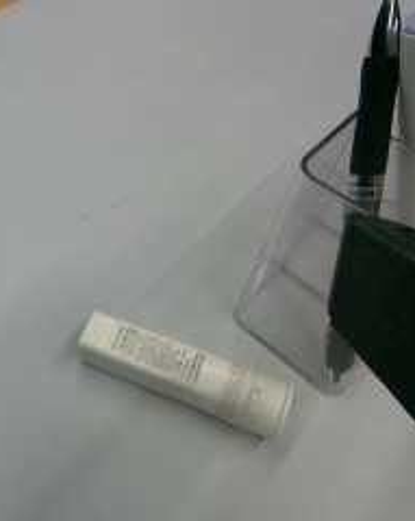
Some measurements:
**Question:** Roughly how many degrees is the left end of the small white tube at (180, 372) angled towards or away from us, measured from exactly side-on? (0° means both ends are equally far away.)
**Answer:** Away from us by 3°

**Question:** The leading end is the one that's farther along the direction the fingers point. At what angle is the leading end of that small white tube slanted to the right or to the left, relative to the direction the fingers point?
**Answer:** To the left by 69°

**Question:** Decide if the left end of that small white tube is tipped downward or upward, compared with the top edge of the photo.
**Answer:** Upward

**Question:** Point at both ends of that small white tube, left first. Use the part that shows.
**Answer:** (83, 331) and (285, 416)

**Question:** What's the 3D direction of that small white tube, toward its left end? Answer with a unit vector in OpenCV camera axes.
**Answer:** (-0.94, -0.34, 0.08)

